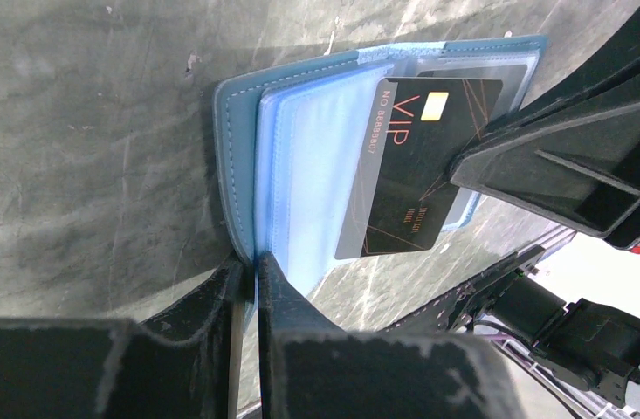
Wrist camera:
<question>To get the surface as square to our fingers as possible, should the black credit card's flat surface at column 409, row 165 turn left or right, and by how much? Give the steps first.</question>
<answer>Normal (right, down, forward): [0.39, 0.56, -0.74]
Fingers: [-0.08, -0.77, 0.63]
Result: Turn it left by 18°.</answer>
